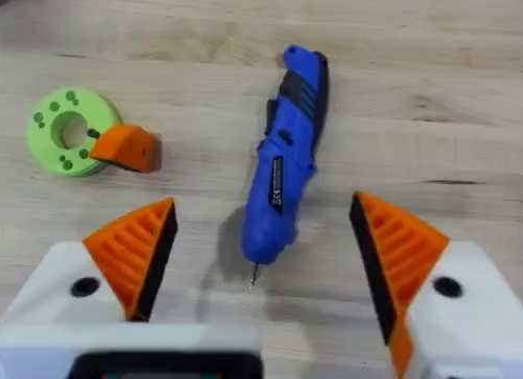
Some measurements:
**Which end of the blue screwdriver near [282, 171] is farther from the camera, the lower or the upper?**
Upper.

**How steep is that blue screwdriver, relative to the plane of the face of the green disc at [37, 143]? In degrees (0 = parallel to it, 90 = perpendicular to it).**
3 degrees.

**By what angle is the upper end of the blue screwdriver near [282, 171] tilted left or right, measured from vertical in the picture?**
Right by 15 degrees.

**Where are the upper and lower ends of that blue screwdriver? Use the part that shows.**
[315, 50] and [250, 288]

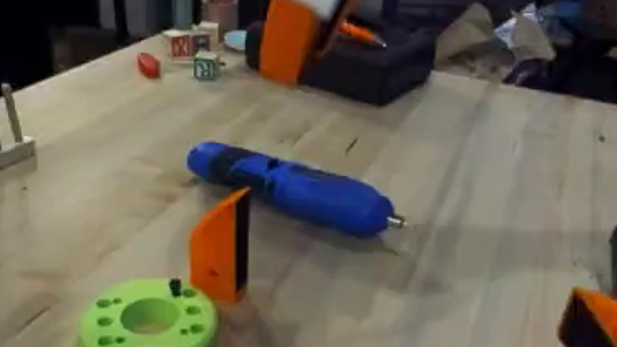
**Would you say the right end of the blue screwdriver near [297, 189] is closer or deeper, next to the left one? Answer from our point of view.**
Closer.

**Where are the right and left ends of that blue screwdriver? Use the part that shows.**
[404, 226] and [190, 150]

